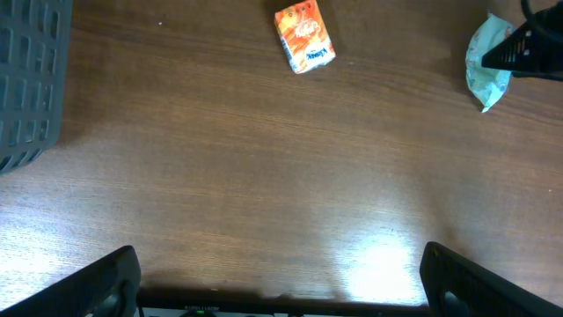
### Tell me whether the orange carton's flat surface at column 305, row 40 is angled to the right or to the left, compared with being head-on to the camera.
right

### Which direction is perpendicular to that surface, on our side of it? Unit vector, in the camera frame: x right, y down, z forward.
(0.07, 0.29, -0.96)

